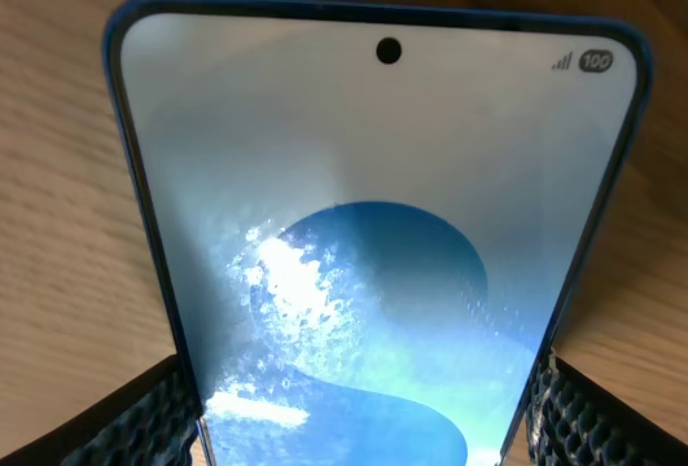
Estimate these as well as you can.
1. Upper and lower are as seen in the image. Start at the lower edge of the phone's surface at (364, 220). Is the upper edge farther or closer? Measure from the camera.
closer
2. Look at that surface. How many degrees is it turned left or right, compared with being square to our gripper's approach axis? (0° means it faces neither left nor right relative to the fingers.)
right by 2°
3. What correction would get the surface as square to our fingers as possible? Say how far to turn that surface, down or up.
turn it up by 1°
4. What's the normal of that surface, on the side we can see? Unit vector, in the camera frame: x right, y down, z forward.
(-0.02, 0.45, -0.89)
